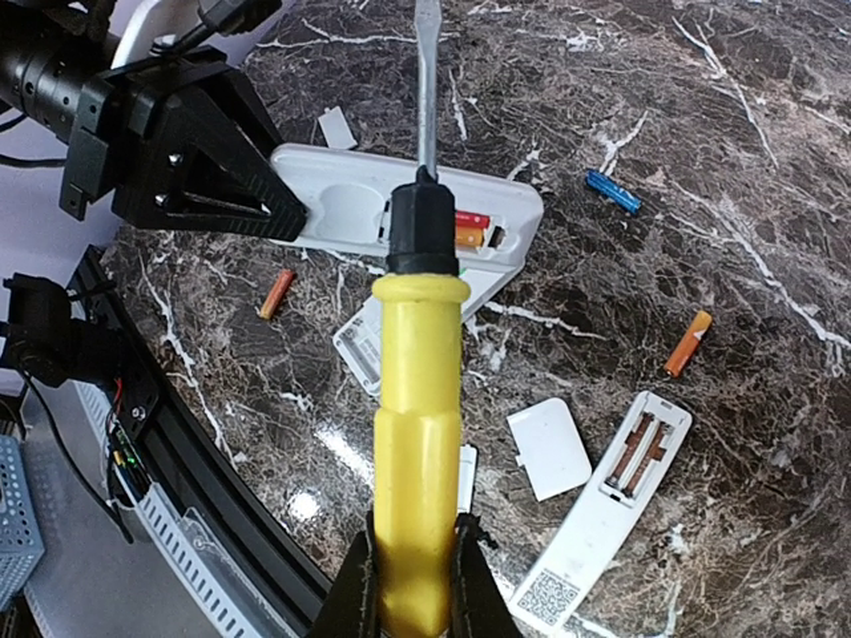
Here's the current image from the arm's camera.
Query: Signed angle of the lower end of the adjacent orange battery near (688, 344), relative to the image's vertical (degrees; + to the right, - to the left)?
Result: -32
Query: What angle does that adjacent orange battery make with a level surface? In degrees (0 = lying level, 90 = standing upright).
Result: 1°.
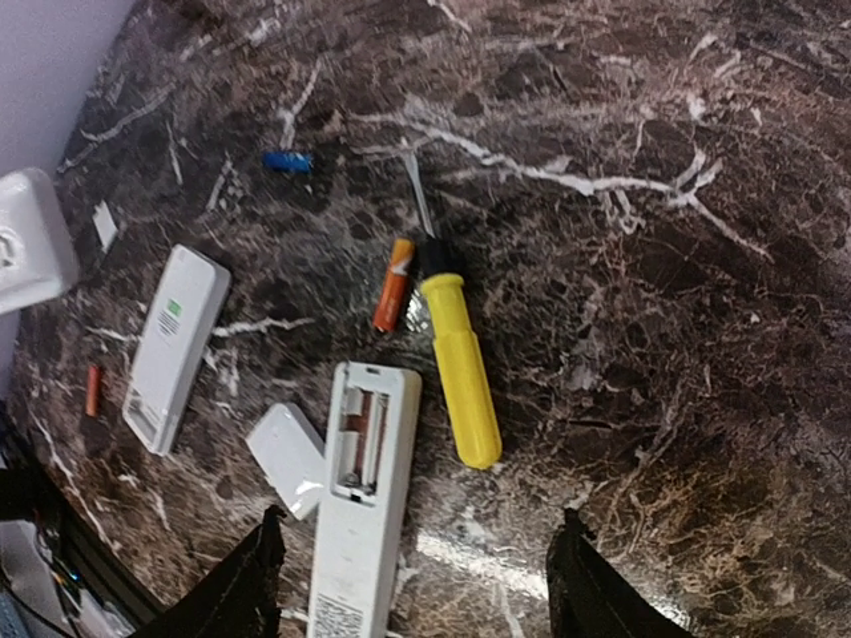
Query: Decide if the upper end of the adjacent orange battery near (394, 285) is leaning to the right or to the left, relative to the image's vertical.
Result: To the right.
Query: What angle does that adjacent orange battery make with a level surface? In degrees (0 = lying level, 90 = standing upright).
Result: 1°.
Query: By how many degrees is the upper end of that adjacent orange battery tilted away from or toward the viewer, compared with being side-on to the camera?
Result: Away from the viewer by 5°.
